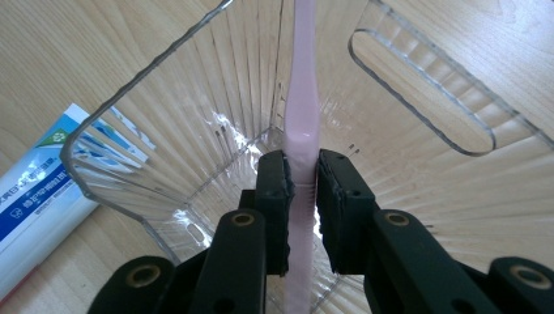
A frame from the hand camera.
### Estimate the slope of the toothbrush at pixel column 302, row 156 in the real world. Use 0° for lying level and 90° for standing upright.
25 deg.

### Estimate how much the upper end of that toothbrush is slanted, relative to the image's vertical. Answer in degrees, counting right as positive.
1

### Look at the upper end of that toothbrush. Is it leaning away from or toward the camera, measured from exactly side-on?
Toward.

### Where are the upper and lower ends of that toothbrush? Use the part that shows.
column 303, row 0 and column 300, row 313

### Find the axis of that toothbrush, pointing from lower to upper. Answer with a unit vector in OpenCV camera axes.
x=0.00, y=-0.99, z=-0.16

